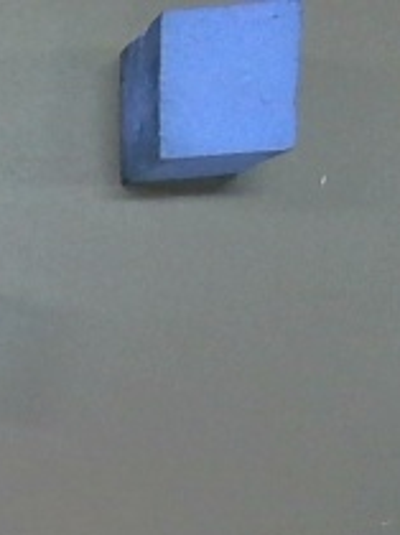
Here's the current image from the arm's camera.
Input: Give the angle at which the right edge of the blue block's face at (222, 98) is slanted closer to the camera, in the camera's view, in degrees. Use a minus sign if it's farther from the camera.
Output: -18
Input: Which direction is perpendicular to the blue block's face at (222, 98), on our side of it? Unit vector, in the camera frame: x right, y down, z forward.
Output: [0.29, -0.05, -0.95]
